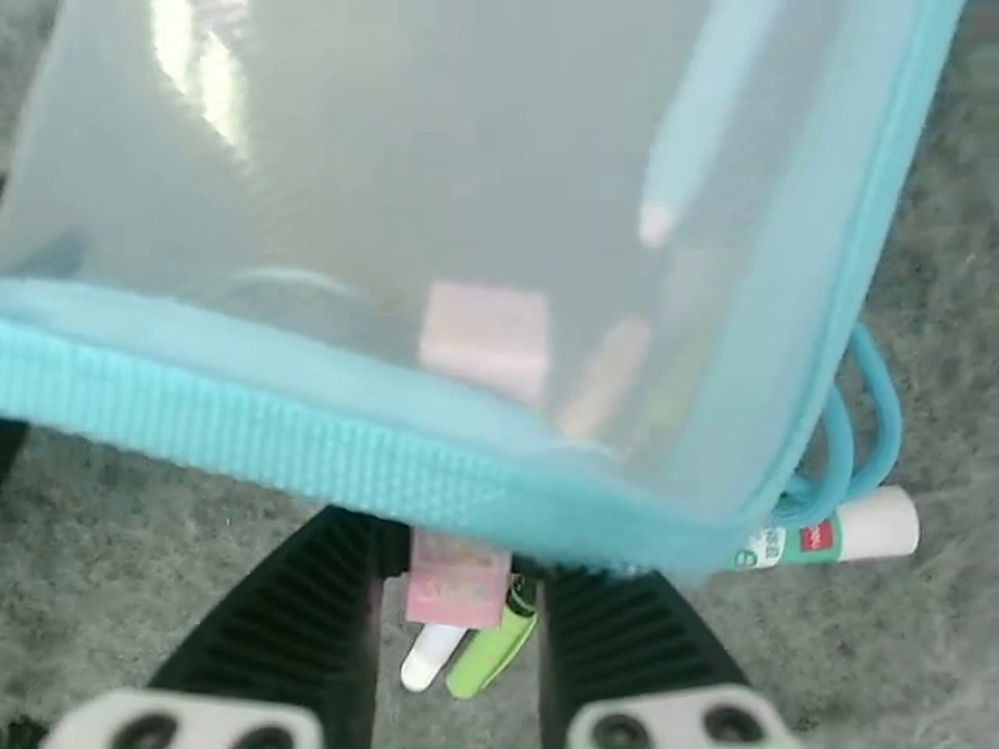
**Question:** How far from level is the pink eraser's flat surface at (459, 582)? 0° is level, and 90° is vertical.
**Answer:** 8°

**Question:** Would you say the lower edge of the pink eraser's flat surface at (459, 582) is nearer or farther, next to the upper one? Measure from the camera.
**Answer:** farther

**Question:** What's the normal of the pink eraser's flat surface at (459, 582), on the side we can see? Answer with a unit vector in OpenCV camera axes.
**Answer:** (0.01, 0.26, -0.96)

